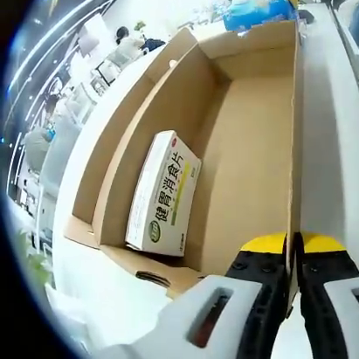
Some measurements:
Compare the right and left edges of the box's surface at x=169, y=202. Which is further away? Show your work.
Normal (right, down, forward): (0.74, 0.08, -0.67)
Result: right
